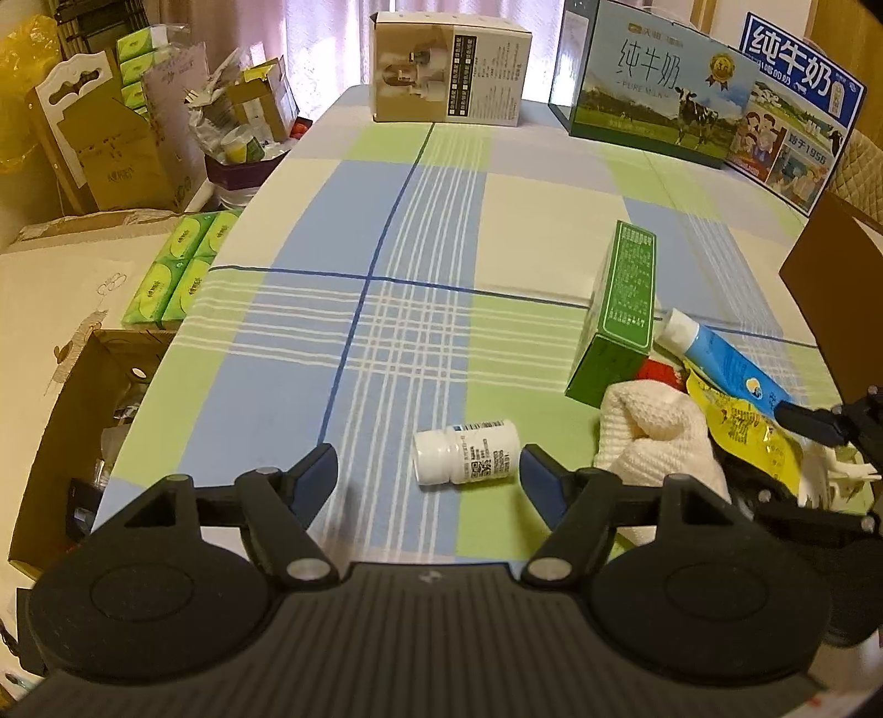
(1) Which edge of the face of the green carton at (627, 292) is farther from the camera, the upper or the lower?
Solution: upper
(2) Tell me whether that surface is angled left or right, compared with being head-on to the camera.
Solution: right
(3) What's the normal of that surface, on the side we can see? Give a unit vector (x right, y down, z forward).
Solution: (0.07, -0.58, -0.81)
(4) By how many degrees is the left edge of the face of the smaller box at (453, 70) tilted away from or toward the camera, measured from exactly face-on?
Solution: toward by 8°
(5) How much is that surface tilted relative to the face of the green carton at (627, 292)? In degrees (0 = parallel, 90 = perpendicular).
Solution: 89°
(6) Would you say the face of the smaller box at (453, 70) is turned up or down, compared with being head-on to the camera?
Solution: down
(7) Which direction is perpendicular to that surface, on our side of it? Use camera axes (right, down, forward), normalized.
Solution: (0.11, 0.80, -0.59)
